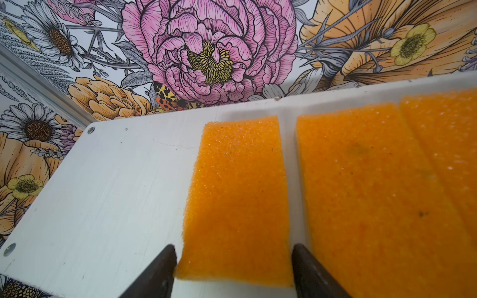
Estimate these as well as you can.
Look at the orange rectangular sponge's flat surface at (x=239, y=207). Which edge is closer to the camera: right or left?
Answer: right
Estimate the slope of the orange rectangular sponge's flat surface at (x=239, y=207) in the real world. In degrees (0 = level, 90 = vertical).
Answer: 7 degrees
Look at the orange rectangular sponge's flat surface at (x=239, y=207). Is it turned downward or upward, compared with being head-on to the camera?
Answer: up
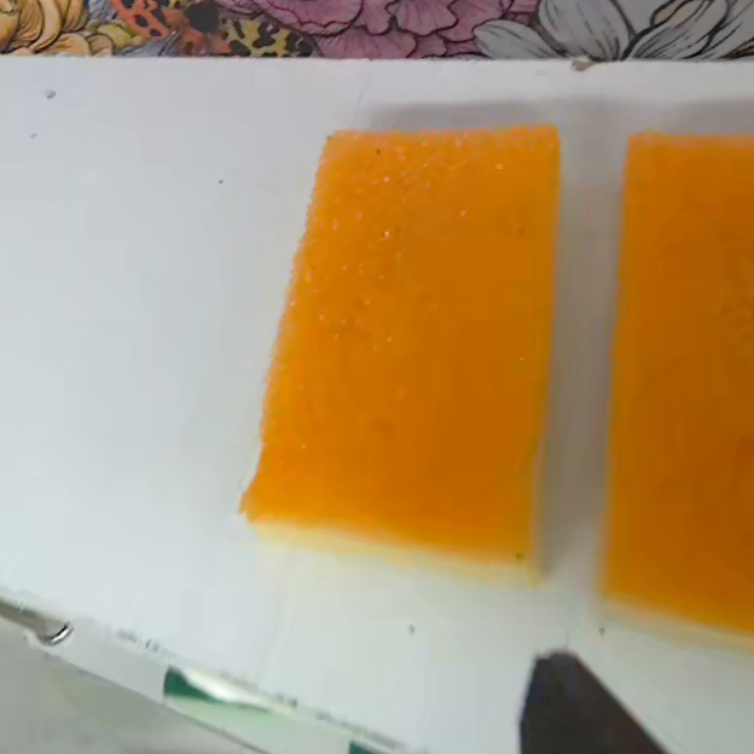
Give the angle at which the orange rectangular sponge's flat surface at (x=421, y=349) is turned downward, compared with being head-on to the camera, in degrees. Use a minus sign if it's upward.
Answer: -31
